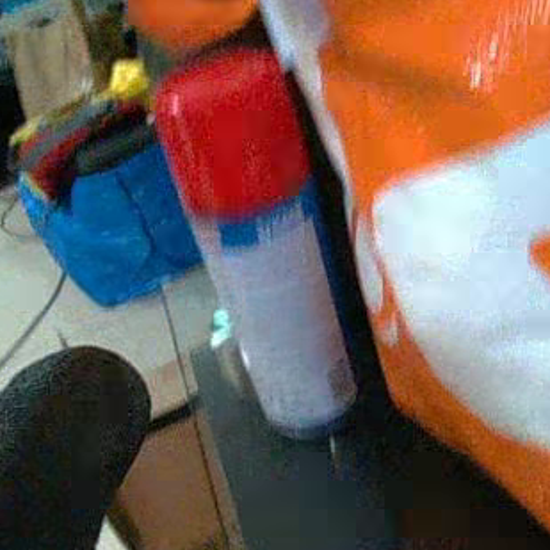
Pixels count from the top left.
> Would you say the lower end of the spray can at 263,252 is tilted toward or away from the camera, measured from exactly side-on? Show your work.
Ends: lower 317,435; upper 207,57
Axis, upper to lower (right, down, forward): x=0.22, y=0.77, z=0.59
Result: away
